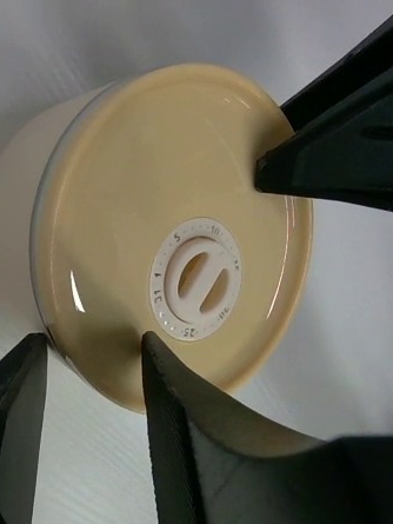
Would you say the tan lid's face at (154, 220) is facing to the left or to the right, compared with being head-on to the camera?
to the right

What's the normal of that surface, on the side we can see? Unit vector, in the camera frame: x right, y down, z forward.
x=0.69, y=0.16, z=-0.71

